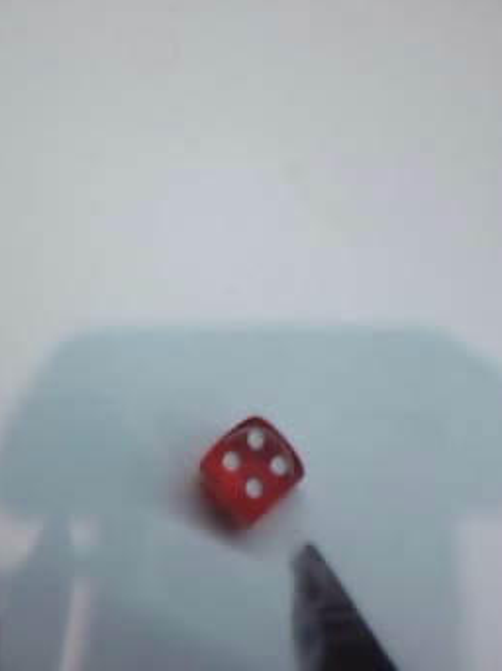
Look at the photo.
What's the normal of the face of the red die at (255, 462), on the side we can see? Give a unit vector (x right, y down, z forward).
[0.10, -0.20, -0.97]

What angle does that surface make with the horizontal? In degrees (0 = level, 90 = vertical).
9 degrees

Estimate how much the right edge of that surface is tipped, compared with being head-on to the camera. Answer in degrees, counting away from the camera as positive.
6

